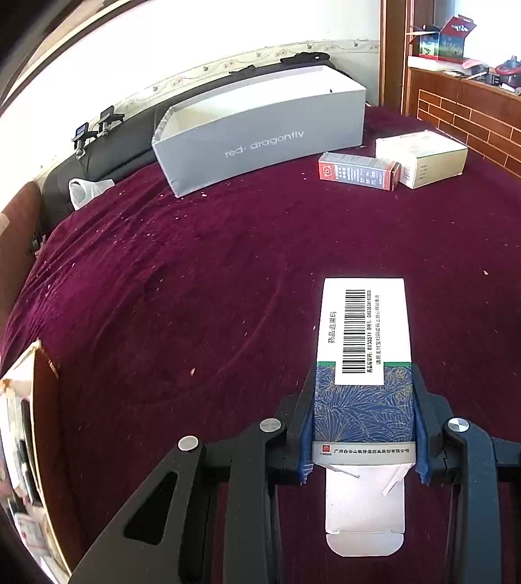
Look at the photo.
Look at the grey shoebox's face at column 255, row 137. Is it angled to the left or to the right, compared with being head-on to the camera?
right
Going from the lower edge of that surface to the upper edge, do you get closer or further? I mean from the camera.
closer
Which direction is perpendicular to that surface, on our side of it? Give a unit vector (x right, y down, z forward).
[0.23, 0.81, -0.53]
